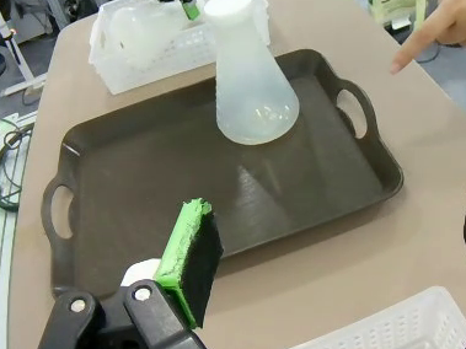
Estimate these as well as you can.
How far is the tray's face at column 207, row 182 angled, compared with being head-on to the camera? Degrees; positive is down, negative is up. -40
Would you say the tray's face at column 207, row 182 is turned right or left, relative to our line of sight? Left.
